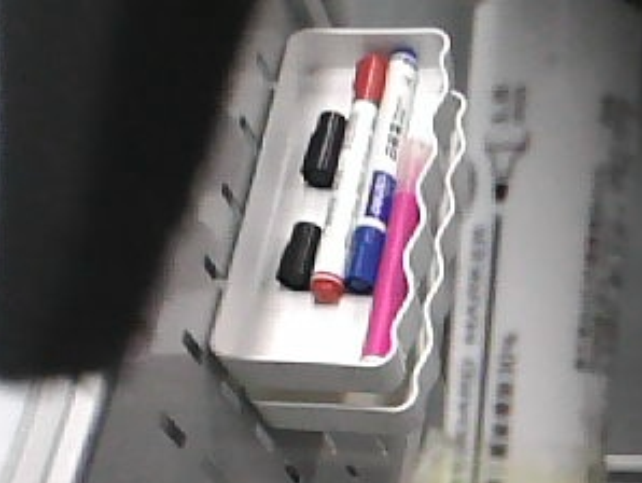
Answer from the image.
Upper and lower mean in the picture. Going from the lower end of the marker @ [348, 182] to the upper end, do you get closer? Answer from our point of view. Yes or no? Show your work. Ends: upper [377, 53]; lower [321, 303]
Axis, lower to upper (right, down, forward): (0.20, -0.78, 0.60)
Result: No
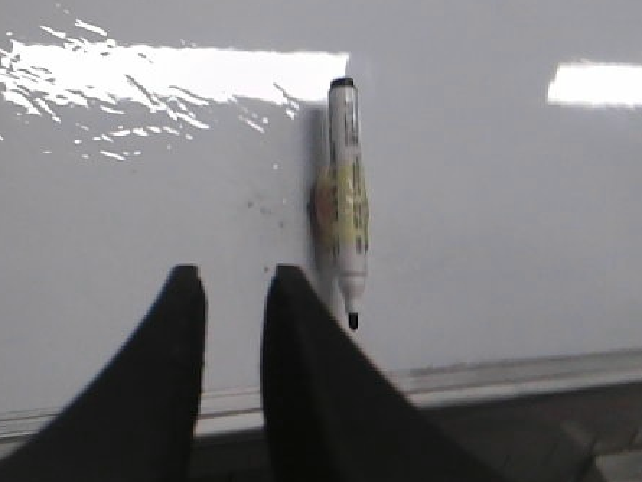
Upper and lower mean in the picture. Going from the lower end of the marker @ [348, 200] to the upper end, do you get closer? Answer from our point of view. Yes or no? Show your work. Ends: upper [342, 78]; lower [354, 329]
Axis, lower to upper (right, down, forward): (-0.02, -0.99, 0.17)
Result: No
